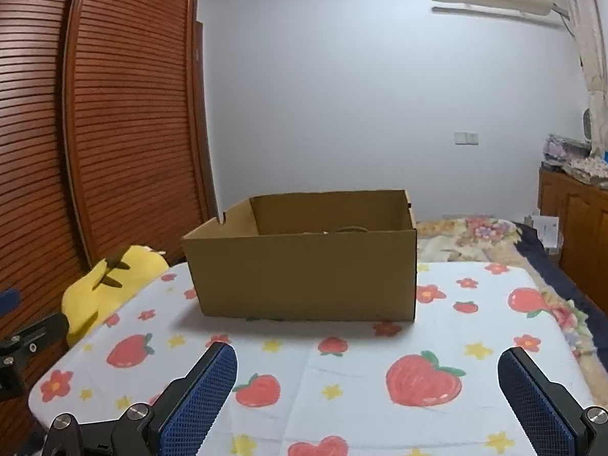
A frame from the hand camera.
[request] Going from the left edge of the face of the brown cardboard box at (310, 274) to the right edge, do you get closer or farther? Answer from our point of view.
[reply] Closer
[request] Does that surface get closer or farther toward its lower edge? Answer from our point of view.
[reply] Farther
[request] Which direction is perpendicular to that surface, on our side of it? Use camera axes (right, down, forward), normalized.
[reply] x=-0.24, y=0.36, z=-0.90
